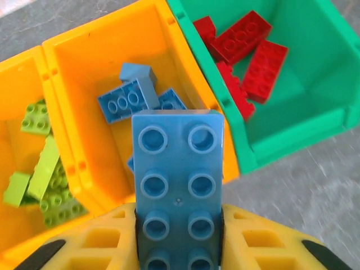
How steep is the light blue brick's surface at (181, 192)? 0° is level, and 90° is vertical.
19°

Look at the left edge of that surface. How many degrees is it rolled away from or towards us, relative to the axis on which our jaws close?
0°

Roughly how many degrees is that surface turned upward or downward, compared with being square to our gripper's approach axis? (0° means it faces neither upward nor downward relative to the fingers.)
19° up

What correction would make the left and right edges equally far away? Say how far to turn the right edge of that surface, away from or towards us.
0°

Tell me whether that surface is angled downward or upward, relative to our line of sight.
down

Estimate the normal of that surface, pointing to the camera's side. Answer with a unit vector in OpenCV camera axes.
(-0.01, 0.14, -0.99)

